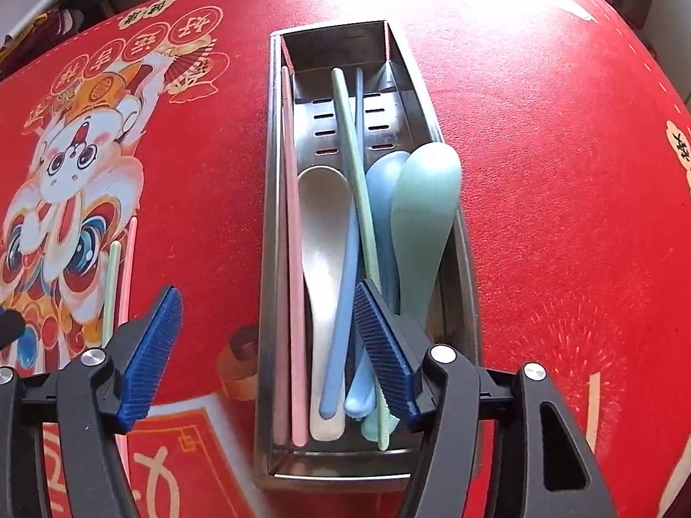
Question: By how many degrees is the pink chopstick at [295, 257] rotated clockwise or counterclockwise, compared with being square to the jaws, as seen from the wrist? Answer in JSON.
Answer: {"direction": "counterclockwise", "degrees": 1}

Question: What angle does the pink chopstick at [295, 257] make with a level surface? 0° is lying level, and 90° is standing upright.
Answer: 4 degrees.

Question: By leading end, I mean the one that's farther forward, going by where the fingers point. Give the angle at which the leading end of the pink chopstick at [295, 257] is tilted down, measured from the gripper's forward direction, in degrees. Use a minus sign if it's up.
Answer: -52

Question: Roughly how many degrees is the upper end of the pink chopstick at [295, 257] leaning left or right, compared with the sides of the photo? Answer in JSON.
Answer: {"direction": "left", "degrees": 2}

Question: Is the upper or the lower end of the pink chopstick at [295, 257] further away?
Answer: Upper.

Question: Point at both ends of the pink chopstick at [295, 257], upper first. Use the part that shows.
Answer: [283, 66] and [299, 447]

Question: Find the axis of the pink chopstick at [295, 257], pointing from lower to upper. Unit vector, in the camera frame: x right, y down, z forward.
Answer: [-0.09, -0.97, 0.24]

